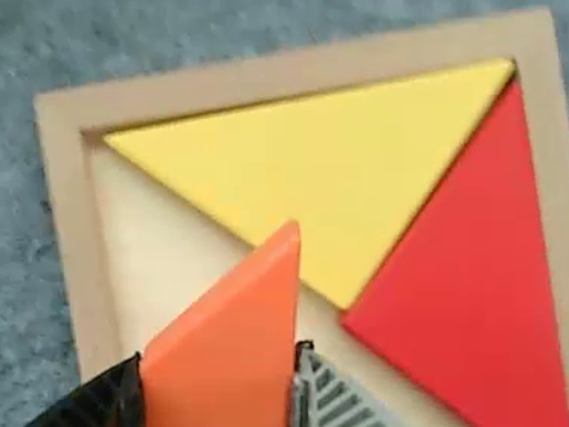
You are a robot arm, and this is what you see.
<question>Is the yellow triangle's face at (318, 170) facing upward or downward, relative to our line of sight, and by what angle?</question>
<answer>7° upward.</answer>
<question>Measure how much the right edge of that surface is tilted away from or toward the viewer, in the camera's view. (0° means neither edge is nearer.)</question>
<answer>7° away from the viewer.</answer>
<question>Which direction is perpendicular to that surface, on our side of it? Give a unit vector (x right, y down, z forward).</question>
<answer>(0.07, -0.07, -1.00)</answer>
